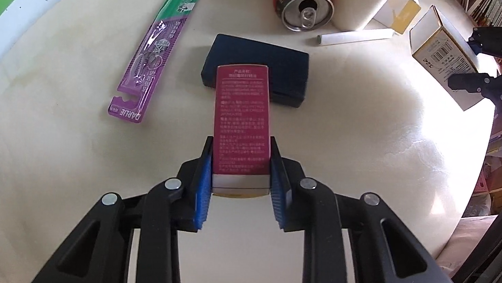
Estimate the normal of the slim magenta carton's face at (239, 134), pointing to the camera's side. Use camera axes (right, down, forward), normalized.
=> [0.02, -0.10, -0.99]
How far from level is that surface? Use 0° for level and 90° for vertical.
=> 5°
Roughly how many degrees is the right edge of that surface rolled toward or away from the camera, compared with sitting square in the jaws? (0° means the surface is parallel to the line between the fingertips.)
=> toward the camera by 2°
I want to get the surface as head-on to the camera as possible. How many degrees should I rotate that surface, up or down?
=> turn it down by 8°
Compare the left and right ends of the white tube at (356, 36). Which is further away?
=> the right end
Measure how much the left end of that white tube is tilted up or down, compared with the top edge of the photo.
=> down by 7°
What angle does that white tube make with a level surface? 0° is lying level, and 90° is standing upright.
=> 1°
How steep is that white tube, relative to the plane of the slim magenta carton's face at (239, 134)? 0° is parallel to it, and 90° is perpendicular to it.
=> 3°
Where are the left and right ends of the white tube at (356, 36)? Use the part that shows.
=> (316, 41) and (395, 32)
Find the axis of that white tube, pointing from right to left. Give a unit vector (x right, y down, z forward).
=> [-0.96, 0.24, -0.11]
